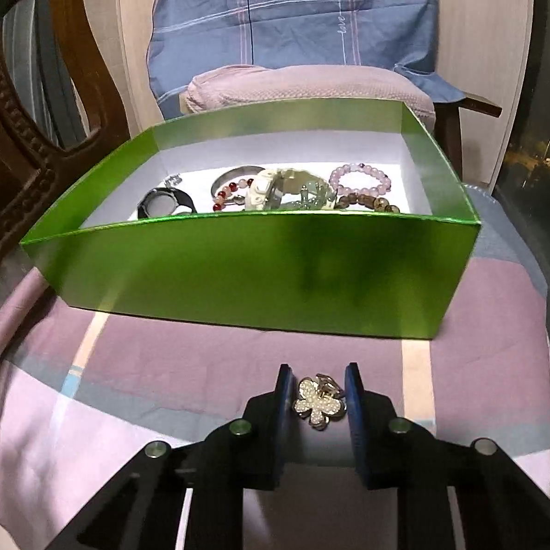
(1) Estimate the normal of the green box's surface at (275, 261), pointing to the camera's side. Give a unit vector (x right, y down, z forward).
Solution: (-0.21, 0.73, -0.65)
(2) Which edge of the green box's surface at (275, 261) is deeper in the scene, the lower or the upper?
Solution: the lower edge
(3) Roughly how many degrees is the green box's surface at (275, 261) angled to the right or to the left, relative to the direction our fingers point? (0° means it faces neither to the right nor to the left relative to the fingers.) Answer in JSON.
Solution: {"direction": "left", "degrees": 8}
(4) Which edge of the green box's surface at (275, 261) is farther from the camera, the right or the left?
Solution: the left edge
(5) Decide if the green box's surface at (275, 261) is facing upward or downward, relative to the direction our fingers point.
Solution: down
